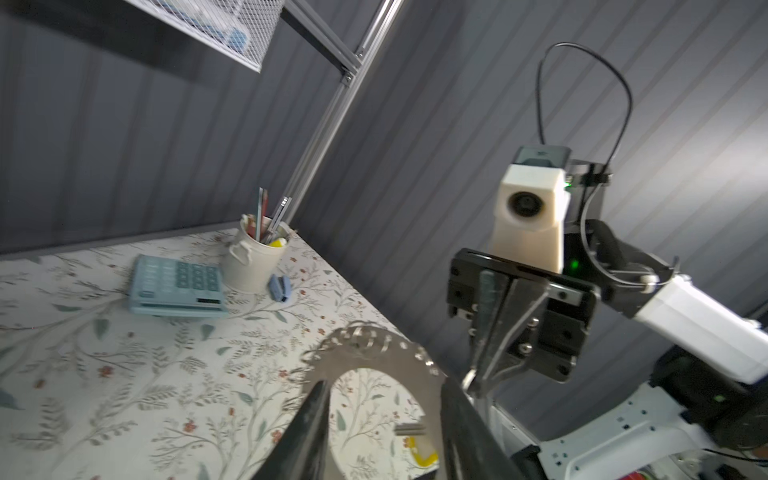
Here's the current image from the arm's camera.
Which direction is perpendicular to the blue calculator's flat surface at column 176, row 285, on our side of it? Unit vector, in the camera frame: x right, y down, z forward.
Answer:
[0.50, -0.83, -0.24]
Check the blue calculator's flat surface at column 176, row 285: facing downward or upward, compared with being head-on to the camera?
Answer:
upward
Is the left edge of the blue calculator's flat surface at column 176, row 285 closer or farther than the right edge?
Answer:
closer
